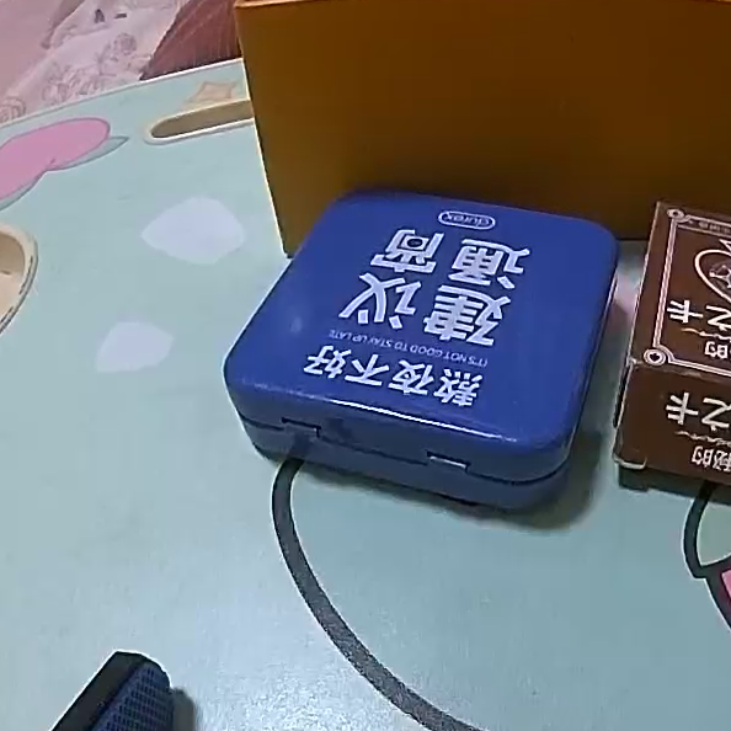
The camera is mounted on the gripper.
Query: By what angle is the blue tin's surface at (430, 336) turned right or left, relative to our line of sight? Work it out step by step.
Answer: Normal (right, down, forward): (-0.13, -0.67, -0.73)
Result: 5 degrees left
